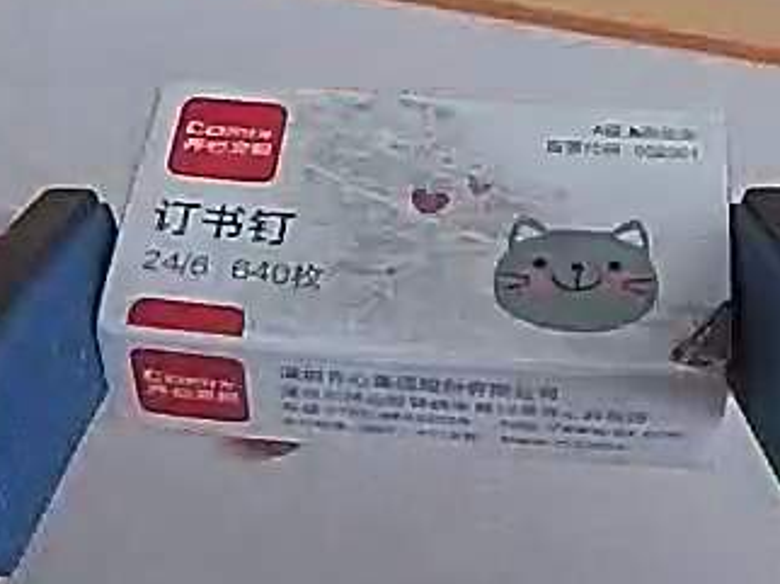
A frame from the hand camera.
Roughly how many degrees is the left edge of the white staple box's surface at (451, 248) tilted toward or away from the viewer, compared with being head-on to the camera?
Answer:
3 degrees away from the viewer.
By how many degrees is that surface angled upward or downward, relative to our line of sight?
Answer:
38 degrees upward.
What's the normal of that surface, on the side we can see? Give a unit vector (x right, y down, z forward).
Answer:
[-0.07, -0.60, -0.80]
